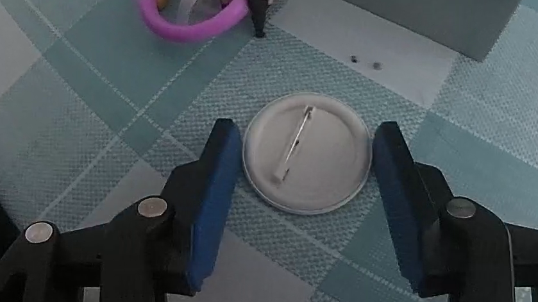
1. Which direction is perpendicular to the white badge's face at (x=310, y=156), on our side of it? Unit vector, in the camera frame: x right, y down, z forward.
(-0.06, -0.27, -0.96)
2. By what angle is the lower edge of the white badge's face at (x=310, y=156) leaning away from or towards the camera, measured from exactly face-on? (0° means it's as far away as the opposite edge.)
Towards by 15°
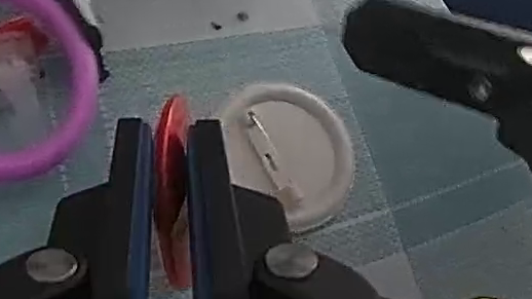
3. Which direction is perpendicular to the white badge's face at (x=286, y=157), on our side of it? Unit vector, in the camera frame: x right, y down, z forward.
(0.40, -0.34, -0.85)
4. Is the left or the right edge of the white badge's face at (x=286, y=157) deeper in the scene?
Right
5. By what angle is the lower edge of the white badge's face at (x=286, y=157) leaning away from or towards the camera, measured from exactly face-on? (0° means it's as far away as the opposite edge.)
Towards by 22°
